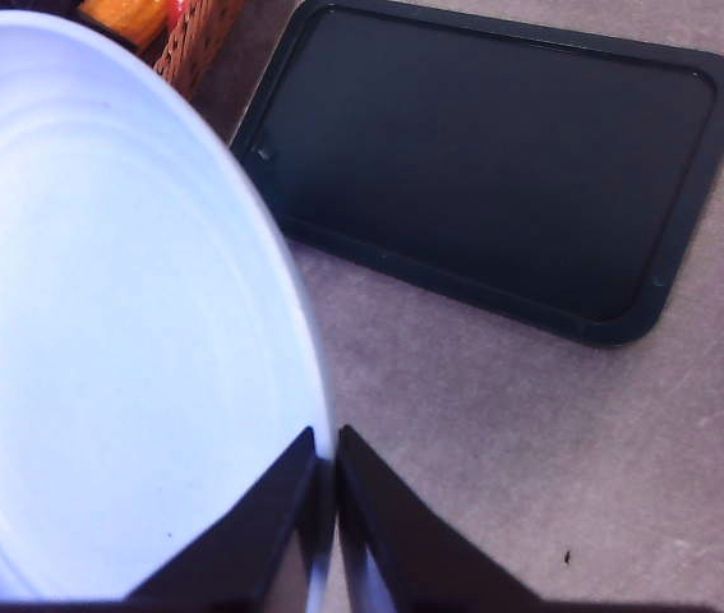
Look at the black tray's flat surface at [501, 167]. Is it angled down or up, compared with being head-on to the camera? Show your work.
Normal (right, down, forward): x=-0.27, y=-0.23, z=-0.93
Result: up
